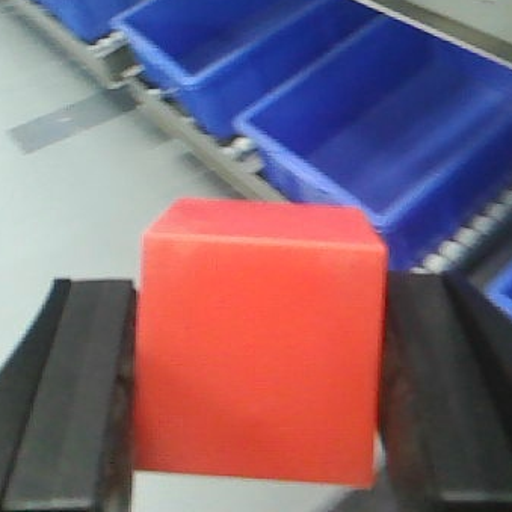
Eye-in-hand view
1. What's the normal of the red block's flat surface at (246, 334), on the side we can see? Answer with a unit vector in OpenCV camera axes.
[-0.02, 0.27, -0.96]
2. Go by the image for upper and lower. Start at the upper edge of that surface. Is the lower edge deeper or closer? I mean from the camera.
deeper
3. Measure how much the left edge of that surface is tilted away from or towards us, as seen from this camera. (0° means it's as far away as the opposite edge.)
away from us by 2°
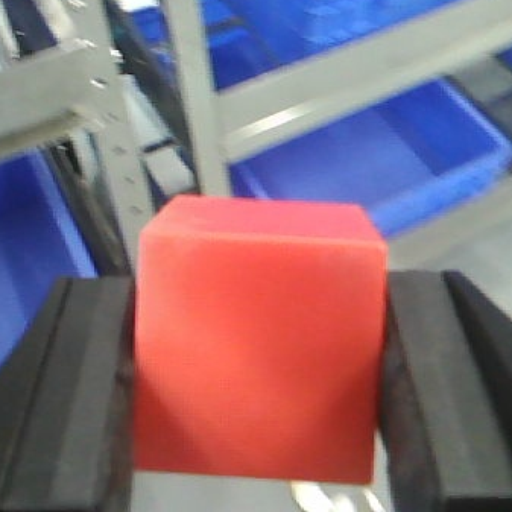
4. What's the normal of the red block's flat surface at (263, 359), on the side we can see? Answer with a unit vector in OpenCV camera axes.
[0.00, 0.46, -0.89]
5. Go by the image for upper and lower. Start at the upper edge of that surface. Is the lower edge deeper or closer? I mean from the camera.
deeper
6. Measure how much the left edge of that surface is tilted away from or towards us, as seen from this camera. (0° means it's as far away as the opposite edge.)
0°
